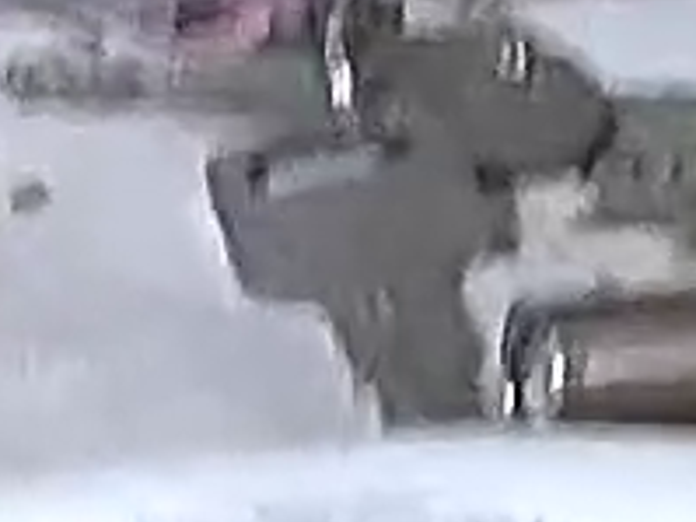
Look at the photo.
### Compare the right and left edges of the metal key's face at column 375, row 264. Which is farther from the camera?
Right.

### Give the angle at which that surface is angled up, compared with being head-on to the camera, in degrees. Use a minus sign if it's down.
48

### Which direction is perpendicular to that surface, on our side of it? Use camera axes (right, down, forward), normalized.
[0.09, -0.75, -0.66]

